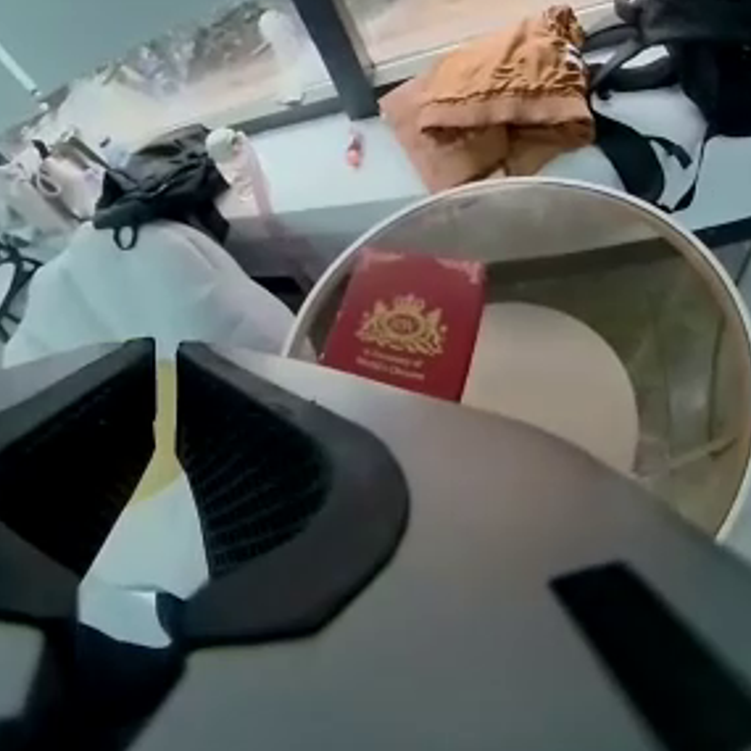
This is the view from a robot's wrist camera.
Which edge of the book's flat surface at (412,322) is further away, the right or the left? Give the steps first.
Normal (right, down, forward): (-0.24, -0.27, -0.93)
Result: left
